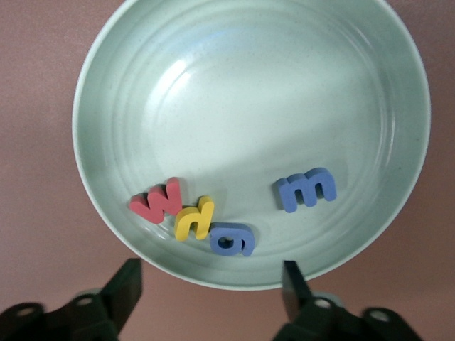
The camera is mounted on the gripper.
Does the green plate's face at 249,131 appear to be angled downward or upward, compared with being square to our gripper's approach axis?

Down

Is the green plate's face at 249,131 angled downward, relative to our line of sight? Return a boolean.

True

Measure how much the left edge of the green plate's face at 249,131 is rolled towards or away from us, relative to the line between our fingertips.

Away by 1 deg

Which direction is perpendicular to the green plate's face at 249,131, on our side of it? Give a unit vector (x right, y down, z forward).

x=-0.02, y=0.39, z=-0.92

